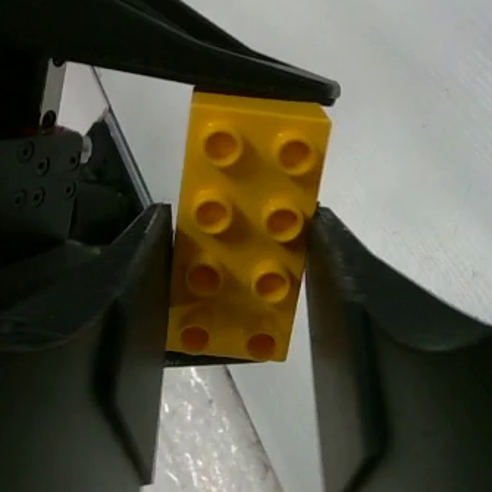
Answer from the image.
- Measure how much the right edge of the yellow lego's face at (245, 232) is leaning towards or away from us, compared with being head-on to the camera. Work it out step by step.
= Normal (right, down, forward): (0.03, 0.38, -0.92)
Result: 2° away from us
